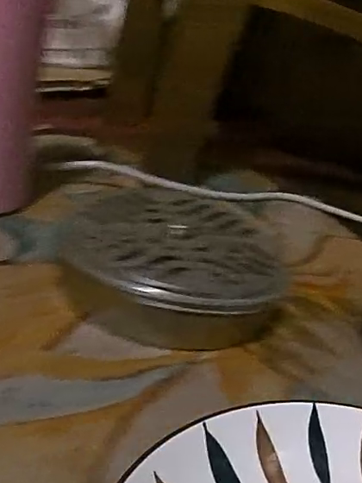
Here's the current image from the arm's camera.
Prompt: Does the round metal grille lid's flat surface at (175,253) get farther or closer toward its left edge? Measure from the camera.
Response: Closer

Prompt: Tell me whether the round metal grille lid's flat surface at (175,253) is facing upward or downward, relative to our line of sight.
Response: Upward

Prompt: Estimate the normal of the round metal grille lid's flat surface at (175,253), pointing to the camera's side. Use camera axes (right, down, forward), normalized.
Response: x=0.24, y=-0.86, z=-0.46

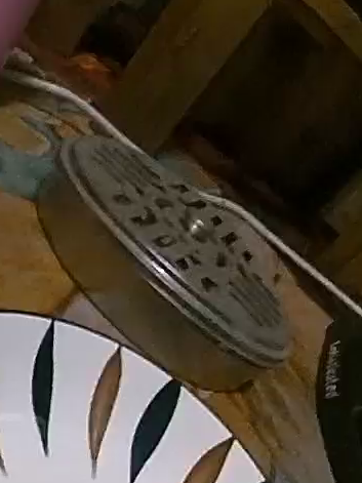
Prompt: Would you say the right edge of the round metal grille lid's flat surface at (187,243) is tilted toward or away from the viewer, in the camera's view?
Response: Away from the viewer

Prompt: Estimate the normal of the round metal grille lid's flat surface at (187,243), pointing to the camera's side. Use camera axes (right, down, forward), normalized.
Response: x=0.65, y=-0.69, z=-0.33

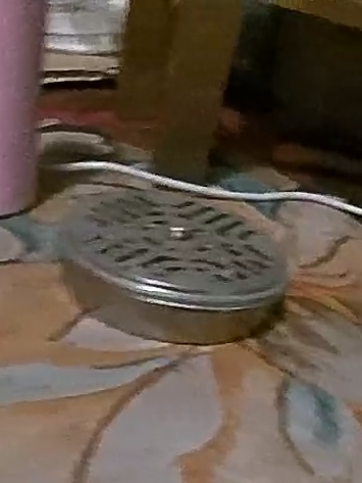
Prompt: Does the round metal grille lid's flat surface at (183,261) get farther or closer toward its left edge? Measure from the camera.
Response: Closer

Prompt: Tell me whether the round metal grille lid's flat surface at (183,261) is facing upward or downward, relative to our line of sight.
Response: Upward

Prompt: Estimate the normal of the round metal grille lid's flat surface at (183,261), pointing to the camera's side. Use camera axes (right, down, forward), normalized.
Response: x=0.19, y=-0.86, z=-0.47

